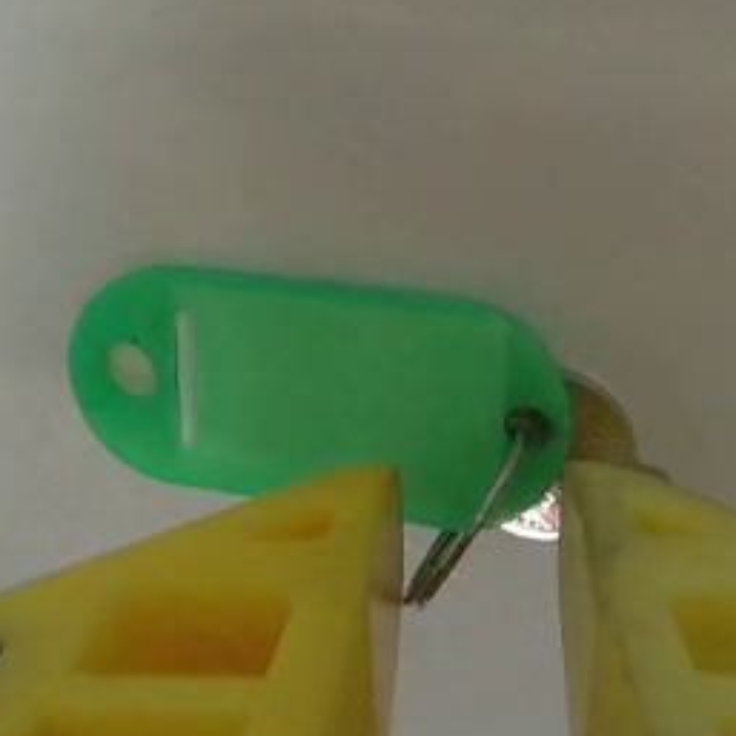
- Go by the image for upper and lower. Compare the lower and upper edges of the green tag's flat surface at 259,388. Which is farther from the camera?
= Lower.
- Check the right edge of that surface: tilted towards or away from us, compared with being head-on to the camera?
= Towards.
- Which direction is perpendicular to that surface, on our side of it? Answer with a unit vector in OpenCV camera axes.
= [-0.33, 0.38, -0.86]
